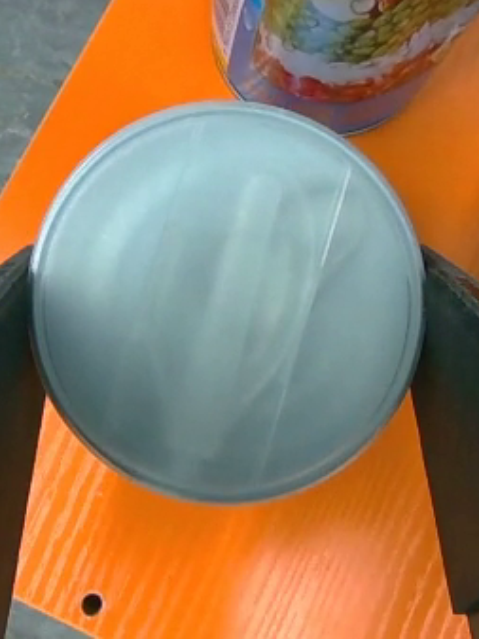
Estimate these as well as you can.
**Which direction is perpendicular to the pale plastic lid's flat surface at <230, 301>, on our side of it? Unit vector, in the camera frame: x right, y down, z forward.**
x=0.05, y=0.10, z=-0.99

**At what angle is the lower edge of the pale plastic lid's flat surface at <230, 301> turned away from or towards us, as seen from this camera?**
away by 4°

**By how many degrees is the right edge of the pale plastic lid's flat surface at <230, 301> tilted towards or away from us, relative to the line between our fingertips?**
away by 2°

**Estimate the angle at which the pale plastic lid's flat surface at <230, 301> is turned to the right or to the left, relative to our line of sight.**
right by 2°

